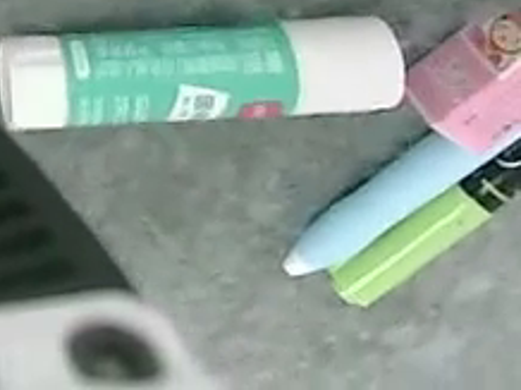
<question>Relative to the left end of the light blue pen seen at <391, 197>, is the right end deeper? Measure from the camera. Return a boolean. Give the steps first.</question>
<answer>Ends: right <500, 120>; left <286, 269>
Axis, left to right (right, down, forward): (0.73, -0.57, -0.38)
Result: false</answer>
